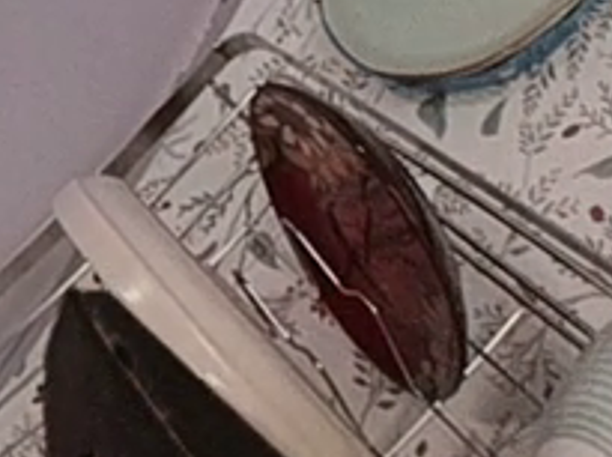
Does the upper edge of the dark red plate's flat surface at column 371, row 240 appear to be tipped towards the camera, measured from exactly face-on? yes
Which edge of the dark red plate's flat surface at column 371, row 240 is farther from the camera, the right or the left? the left edge
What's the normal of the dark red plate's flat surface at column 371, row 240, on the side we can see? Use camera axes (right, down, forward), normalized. [-0.82, 0.50, -0.29]
